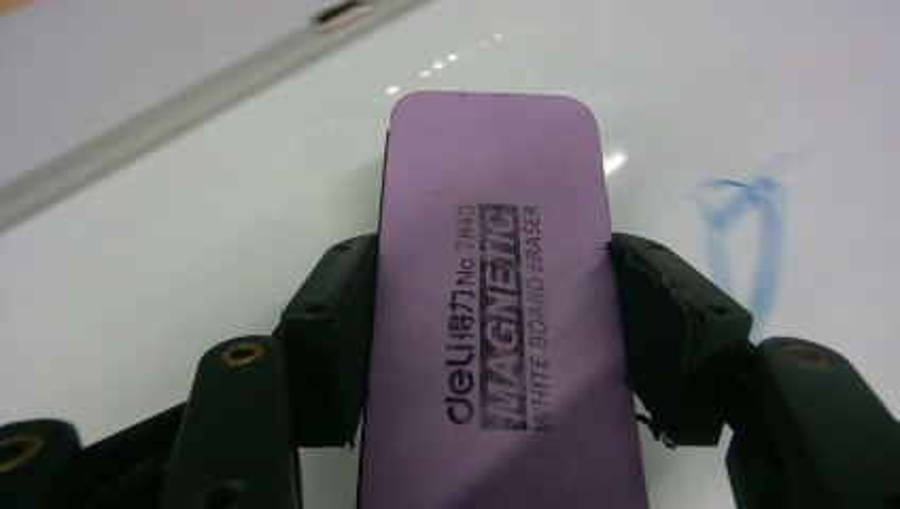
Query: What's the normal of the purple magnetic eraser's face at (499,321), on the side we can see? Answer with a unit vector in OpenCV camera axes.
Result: x=0.02, y=-0.38, z=-0.92
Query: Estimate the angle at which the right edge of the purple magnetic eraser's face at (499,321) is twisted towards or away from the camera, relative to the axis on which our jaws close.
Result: 1 degree away from the camera
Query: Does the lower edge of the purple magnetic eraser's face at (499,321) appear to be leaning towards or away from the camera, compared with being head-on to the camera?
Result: Towards the camera
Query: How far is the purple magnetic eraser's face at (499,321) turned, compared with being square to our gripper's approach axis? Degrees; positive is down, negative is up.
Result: -40
